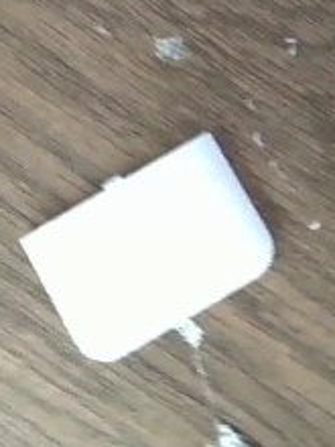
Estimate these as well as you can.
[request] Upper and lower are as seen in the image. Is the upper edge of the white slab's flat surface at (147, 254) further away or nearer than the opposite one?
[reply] Nearer.
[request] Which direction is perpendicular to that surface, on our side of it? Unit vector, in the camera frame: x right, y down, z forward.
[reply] [-0.01, 0.12, -0.99]
